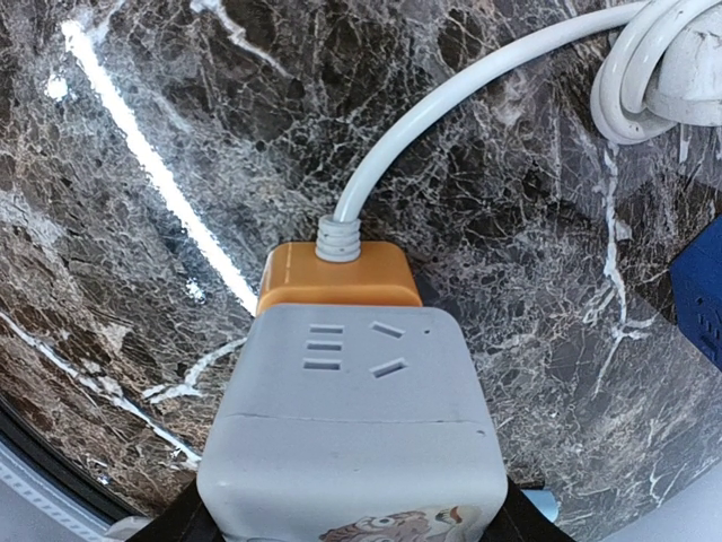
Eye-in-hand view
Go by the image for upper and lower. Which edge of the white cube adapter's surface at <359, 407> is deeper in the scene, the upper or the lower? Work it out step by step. Normal (right, down, forward): [0.02, -0.87, -0.49]
Result: the upper edge
